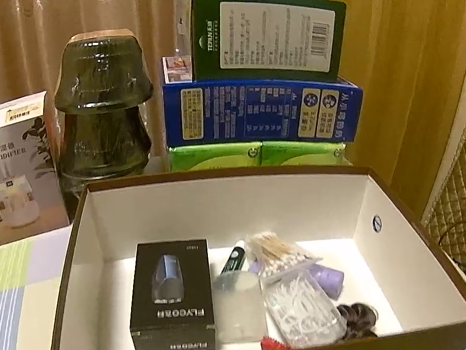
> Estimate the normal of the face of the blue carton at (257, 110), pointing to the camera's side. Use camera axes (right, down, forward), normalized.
(0.18, 0.47, -0.86)
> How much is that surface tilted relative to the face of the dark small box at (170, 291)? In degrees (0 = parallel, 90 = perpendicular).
90°
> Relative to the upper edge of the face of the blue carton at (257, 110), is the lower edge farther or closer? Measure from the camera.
Farther
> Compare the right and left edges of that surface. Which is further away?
Right
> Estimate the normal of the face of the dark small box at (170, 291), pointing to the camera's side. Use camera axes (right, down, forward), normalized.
(0.04, -0.88, -0.48)
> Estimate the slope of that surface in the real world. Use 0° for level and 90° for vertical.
0°
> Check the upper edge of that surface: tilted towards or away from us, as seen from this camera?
Away
